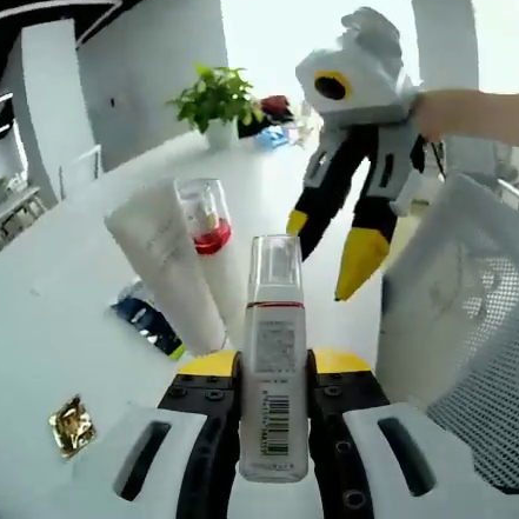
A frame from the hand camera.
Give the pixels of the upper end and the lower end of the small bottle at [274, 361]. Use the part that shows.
[276, 236] and [271, 482]
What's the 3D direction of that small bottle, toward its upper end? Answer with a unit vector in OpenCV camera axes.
x=0.04, y=-0.83, z=0.56
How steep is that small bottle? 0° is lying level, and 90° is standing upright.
16 degrees
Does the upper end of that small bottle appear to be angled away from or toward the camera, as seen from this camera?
Away
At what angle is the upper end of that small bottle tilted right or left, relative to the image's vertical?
1 degree right
